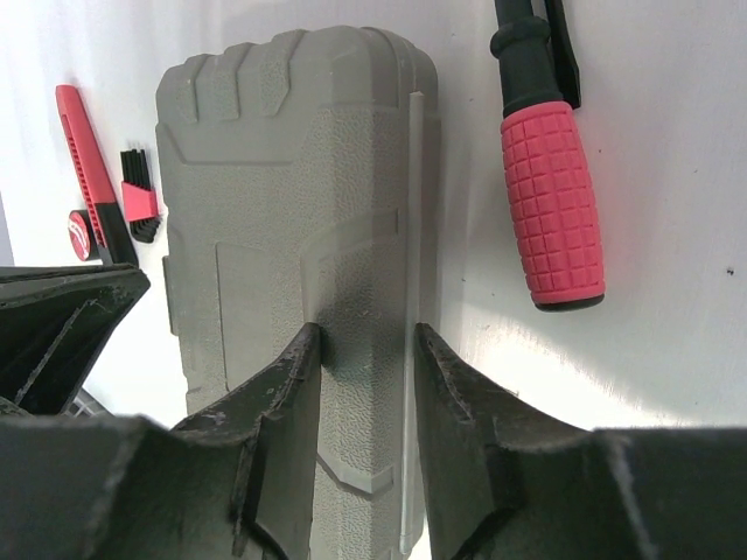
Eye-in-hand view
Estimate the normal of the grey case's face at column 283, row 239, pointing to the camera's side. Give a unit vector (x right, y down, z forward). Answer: [-0.60, 0.22, -0.77]
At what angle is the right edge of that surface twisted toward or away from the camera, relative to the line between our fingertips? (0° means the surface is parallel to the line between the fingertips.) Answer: toward by 37°
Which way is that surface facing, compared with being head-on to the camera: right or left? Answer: left
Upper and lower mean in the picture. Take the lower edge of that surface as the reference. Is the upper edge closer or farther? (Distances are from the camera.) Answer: closer
